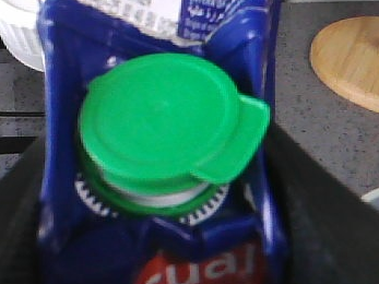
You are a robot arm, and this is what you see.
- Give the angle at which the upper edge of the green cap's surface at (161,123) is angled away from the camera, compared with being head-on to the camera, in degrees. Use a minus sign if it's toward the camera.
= 29
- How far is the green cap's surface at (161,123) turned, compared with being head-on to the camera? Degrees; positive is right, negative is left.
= -3
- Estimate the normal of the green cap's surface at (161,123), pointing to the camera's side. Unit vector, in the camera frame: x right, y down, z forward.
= [0.00, -0.46, -0.89]
